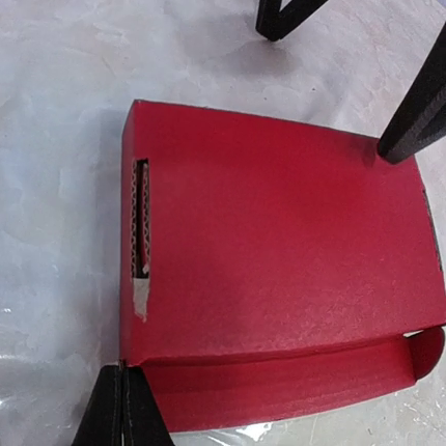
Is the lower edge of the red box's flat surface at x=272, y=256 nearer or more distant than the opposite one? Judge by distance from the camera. nearer
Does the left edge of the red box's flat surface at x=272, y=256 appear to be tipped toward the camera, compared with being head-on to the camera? yes
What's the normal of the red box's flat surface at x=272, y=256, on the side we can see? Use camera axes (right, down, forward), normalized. [0.34, -0.34, -0.87]
